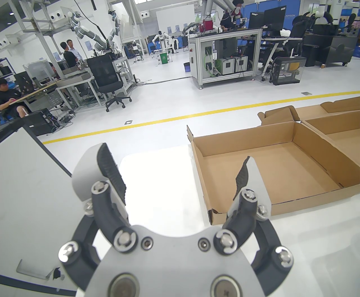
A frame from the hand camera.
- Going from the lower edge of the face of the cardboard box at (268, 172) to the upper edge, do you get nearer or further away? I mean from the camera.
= Further away.
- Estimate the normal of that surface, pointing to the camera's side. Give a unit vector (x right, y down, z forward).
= x=-0.16, y=-0.77, z=-0.61
